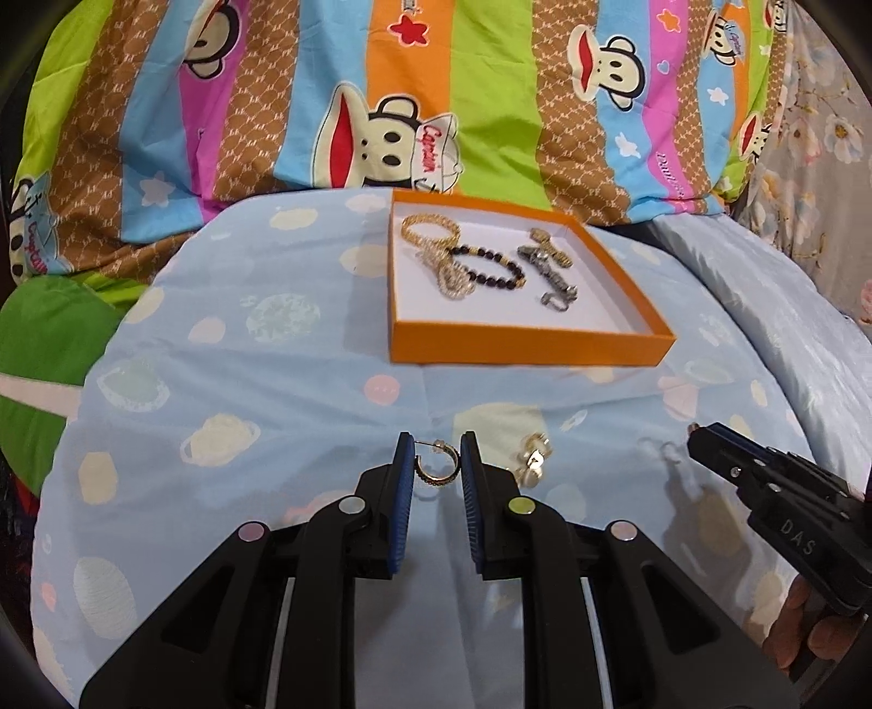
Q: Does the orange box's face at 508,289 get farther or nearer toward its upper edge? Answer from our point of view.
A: Farther
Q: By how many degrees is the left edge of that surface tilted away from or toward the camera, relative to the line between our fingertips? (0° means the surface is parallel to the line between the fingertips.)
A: Toward the camera by 8 deg
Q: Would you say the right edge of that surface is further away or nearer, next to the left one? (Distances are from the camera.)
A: Further away
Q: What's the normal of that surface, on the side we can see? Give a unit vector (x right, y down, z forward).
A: x=0.15, y=-0.63, z=-0.76
